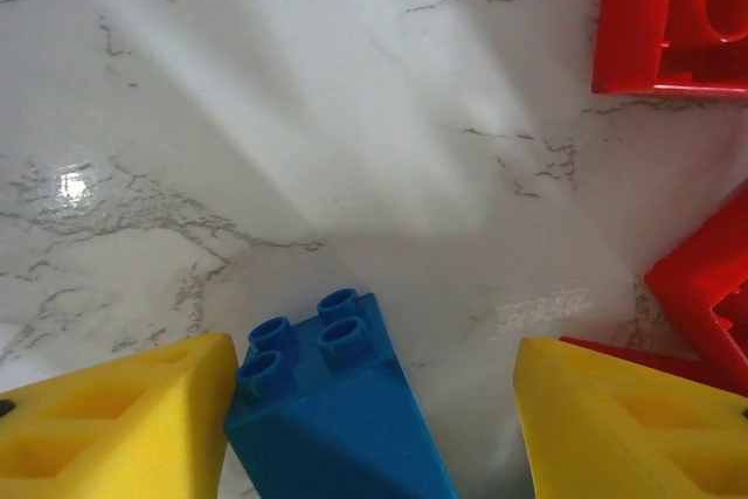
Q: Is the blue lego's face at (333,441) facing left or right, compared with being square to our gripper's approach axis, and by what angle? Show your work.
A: Normal (right, down, forward): (0.06, 0.26, -0.97)
Fingers: (0.02, -0.55, 0.83)
Result: 4 degrees right.
